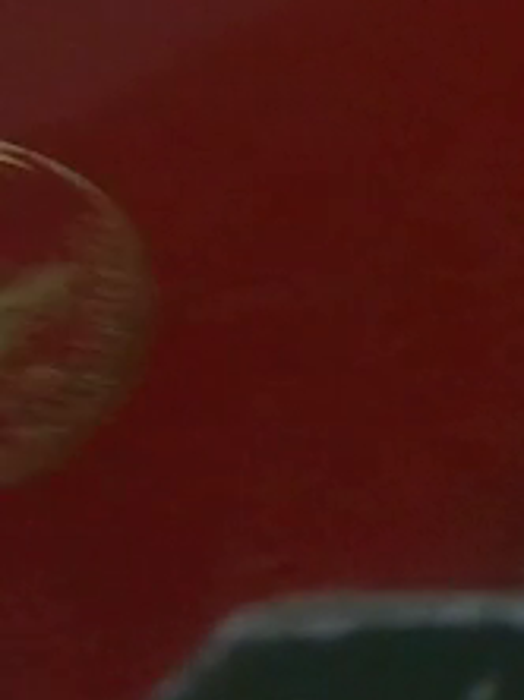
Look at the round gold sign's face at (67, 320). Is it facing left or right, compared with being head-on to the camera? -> left
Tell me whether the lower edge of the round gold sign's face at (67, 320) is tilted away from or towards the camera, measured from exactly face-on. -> towards
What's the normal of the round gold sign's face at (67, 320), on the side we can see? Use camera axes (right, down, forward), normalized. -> [-0.25, -0.13, -0.96]
